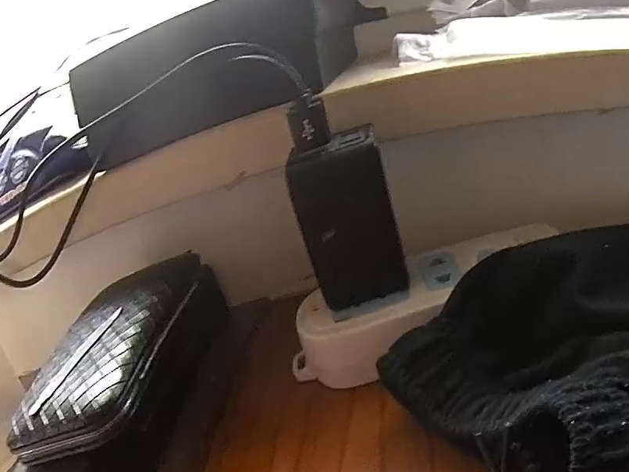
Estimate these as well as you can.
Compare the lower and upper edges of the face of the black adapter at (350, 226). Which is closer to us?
upper
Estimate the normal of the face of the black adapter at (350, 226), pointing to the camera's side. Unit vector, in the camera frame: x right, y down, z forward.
[-0.01, 0.37, -0.93]
